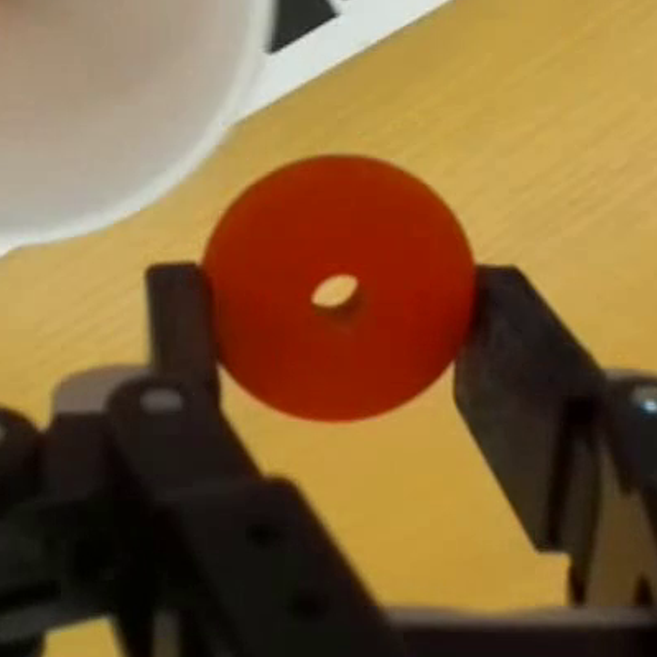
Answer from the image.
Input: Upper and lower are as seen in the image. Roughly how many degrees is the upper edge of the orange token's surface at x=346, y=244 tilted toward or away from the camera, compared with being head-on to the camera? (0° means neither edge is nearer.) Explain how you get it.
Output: Normal (right, down, forward): [0.17, 0.30, -0.94]
Result: Toward by 14°.
